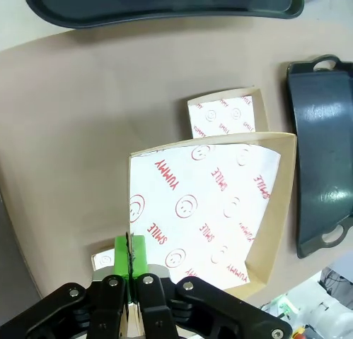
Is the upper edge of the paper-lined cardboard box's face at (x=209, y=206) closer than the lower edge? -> yes
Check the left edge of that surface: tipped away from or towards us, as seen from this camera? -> towards
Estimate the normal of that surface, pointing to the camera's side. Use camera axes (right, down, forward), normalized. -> [0.46, 0.24, -0.86]
